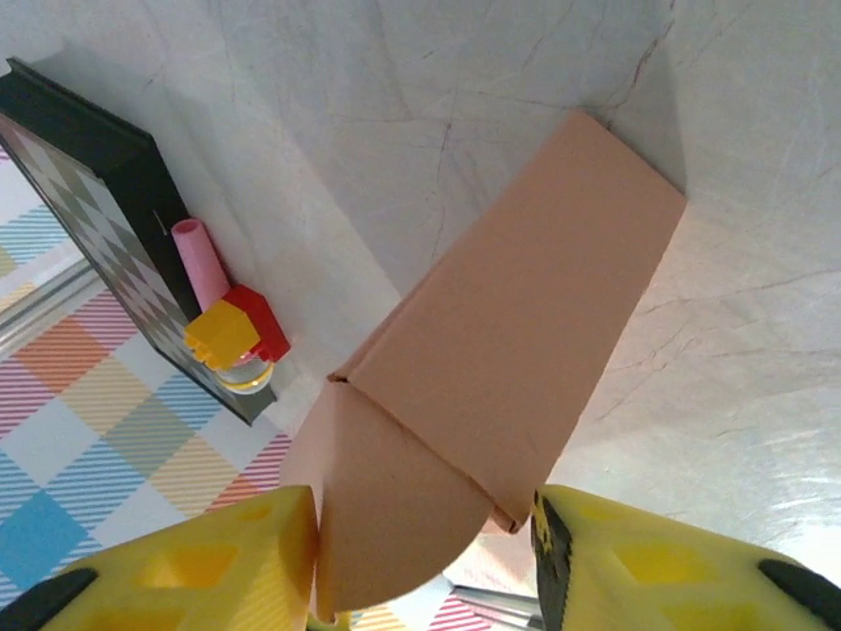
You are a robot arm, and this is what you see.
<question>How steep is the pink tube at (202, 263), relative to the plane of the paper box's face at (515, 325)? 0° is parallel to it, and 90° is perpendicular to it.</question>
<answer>60 degrees.</answer>
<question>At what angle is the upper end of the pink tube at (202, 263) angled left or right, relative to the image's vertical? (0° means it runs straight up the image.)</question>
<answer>Left by 21 degrees.</answer>
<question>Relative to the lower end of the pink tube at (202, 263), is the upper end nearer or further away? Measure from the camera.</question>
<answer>Nearer.</answer>
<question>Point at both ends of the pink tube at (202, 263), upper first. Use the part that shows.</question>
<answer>(185, 220) and (218, 306)</answer>
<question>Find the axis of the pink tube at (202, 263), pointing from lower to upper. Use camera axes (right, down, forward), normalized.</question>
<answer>[-0.03, -0.73, -0.68]</answer>
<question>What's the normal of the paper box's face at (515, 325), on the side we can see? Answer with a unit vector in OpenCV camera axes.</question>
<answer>[0.30, -0.37, -0.88]</answer>
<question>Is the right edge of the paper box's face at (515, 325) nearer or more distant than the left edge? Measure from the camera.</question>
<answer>More distant.</answer>
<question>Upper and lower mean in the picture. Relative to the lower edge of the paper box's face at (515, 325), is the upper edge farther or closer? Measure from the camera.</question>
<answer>Farther.</answer>
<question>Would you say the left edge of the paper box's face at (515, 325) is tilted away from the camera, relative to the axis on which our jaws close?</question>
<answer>No.</answer>
